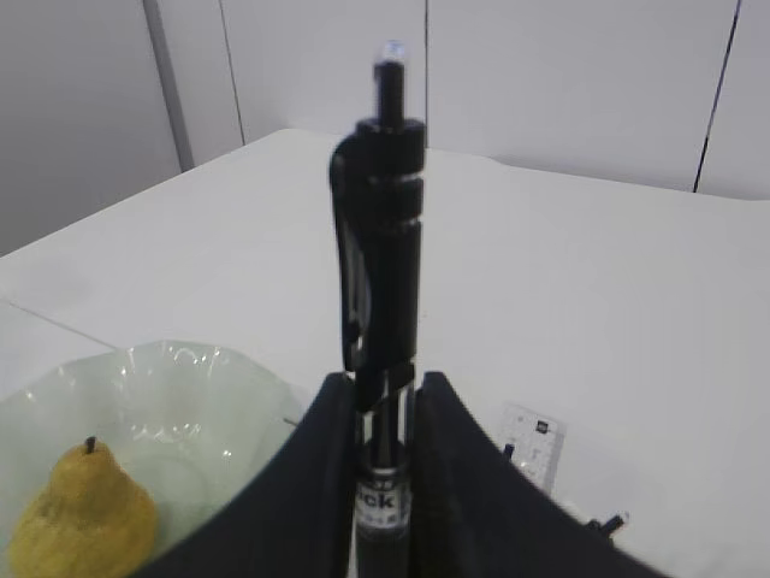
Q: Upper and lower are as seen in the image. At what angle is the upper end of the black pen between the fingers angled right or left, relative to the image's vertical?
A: Left by 1 deg.
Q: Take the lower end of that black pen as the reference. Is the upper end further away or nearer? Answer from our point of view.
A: Nearer.
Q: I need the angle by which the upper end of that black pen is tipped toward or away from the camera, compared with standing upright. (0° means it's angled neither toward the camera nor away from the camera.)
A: Away by 6 deg.
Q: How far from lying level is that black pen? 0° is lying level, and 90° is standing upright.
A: 83 deg.
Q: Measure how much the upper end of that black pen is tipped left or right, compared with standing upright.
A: Right by 3 deg.
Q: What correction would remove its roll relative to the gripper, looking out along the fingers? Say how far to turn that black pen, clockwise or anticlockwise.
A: Turn it clockwise by 1 deg.
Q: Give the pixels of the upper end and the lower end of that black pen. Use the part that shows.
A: (376, 42) and (386, 577)
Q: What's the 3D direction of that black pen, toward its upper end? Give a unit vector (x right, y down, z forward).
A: (-0.01, -0.89, -0.45)
